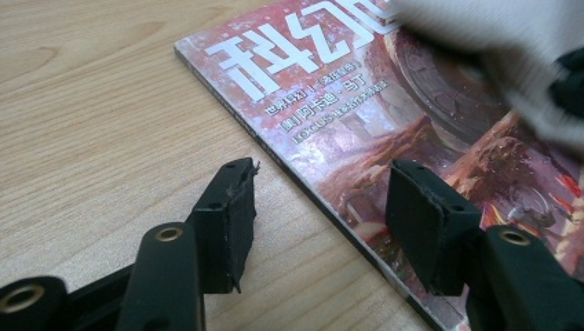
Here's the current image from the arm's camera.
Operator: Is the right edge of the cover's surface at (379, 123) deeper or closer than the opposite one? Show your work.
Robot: Normal (right, down, forward): (0.09, -0.50, -0.86)
Result: Deeper.
